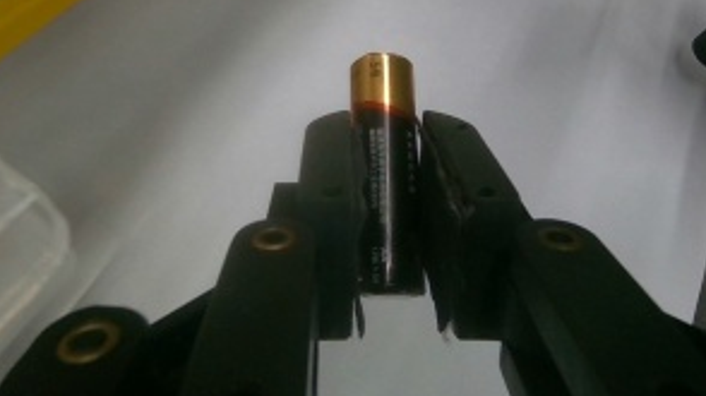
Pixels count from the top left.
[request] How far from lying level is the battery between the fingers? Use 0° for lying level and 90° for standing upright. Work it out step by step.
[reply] Ends: lower (x=391, y=294); upper (x=383, y=53)
Axis, upper to lower (right, down, forward): x=0.02, y=1.00, z=-0.09
Up: x=0.26, y=-0.29, z=-0.92
Result: 11 degrees
